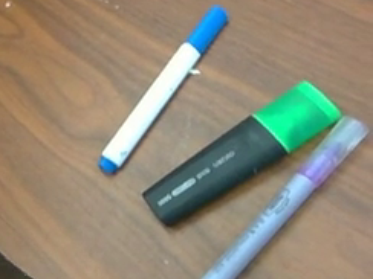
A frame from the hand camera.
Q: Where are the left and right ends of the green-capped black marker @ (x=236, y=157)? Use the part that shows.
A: (x=153, y=210) and (x=327, y=98)
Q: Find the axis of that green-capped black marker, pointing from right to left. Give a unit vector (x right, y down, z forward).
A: [-0.80, 0.59, -0.05]
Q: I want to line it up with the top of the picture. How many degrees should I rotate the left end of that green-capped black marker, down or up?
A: turn it up by 33 degrees
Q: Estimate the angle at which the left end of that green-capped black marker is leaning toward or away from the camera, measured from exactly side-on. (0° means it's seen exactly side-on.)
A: toward the camera by 5 degrees
